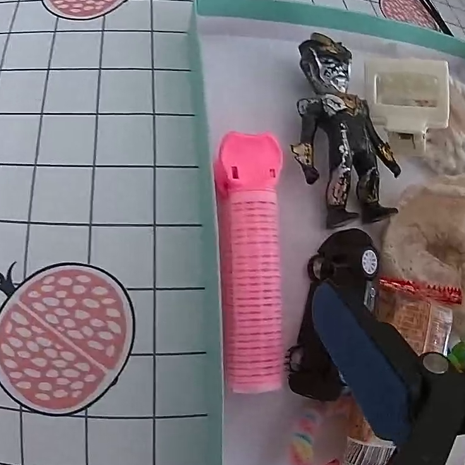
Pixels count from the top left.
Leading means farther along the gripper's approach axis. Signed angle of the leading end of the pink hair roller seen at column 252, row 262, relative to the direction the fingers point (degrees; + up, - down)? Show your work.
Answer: Ends: upper column 242, row 130; lower column 252, row 393
Axis, lower to upper (right, down, forward): x=-0.05, y=-0.98, z=0.18
Fingers: x=-0.22, y=-0.41, z=0.88
Result: 55
